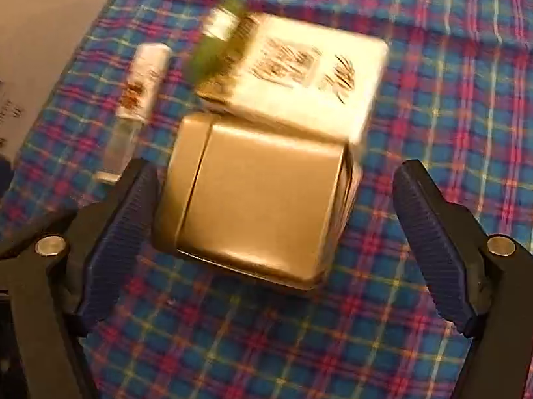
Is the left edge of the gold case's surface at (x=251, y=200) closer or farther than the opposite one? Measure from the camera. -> Farther
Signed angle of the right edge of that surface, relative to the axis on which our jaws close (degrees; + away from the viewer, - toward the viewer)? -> -12
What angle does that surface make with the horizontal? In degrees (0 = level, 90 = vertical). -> 7°
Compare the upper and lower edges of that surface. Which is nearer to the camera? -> The lower edge
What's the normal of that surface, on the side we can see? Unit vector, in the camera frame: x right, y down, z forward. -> x=-0.23, y=-0.15, z=-0.96
